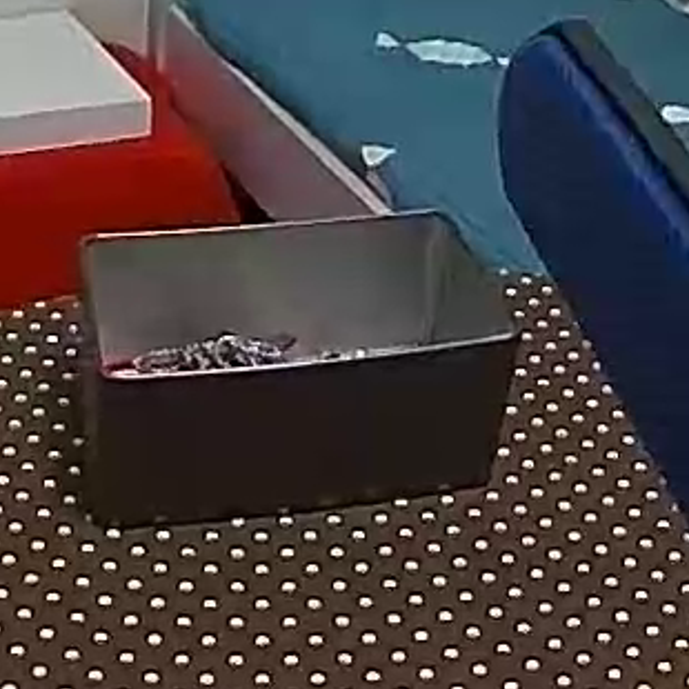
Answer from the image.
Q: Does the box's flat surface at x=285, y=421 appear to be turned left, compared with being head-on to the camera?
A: no
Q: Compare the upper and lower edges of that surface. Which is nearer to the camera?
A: upper
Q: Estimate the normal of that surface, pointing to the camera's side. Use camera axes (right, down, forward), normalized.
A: [0.25, 0.56, -0.79]
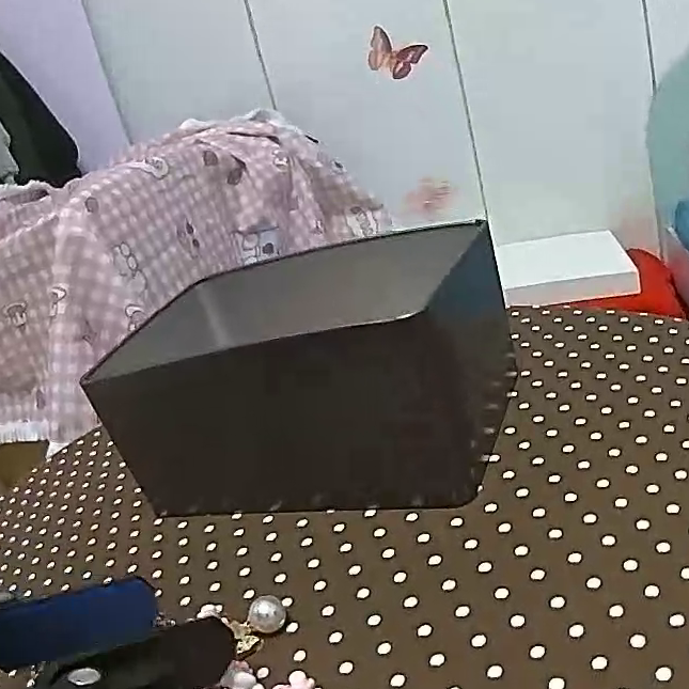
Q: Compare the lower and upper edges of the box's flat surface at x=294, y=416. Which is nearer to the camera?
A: upper
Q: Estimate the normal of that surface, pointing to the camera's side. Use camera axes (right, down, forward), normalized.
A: [-0.35, 0.48, -0.80]
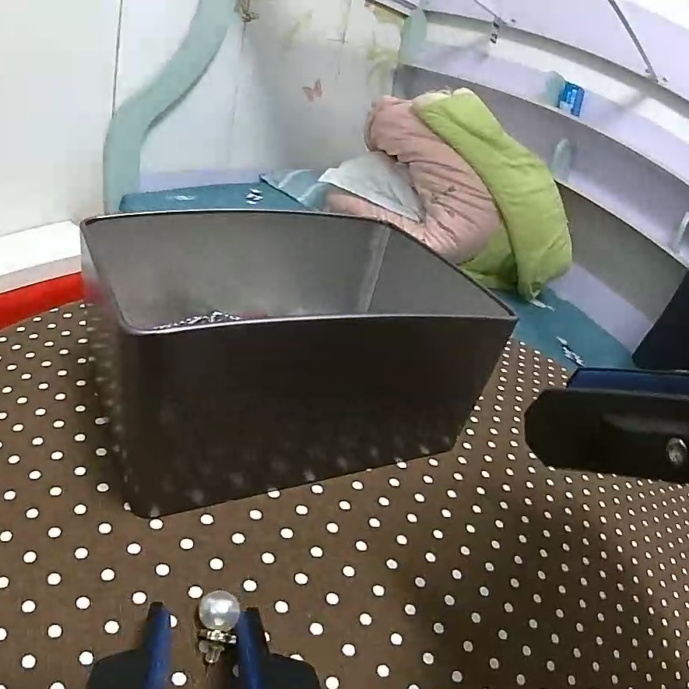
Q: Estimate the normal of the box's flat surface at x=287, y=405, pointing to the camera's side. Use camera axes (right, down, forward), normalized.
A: [0.50, 0.55, -0.67]
